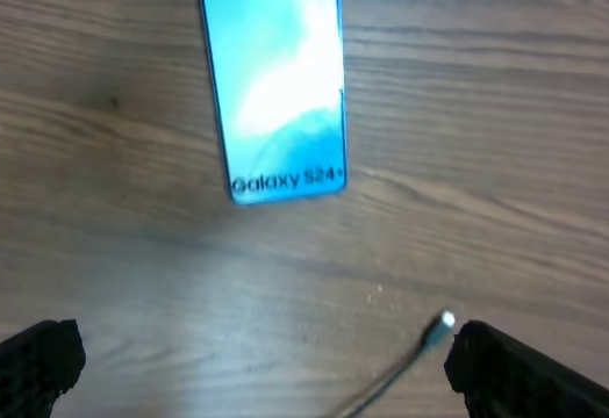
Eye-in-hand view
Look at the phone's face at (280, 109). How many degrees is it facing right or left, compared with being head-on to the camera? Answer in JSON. {"direction": "right", "degrees": 7}
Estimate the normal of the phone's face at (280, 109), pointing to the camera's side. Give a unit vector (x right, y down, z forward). [0.18, 0.34, -0.92]
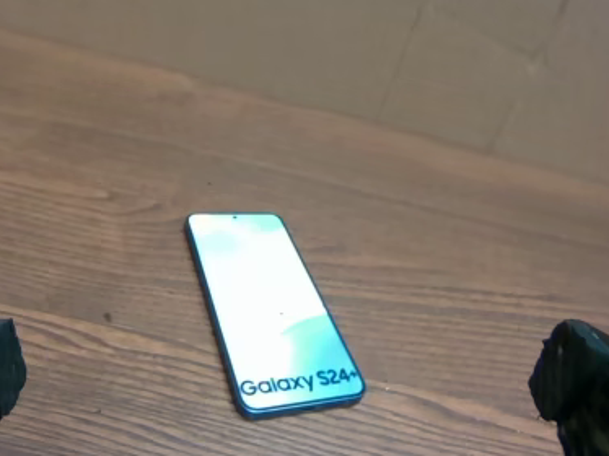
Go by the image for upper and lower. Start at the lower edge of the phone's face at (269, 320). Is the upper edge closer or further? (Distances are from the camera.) further
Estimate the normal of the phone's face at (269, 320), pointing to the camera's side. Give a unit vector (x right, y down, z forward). [0.28, -0.75, -0.60]
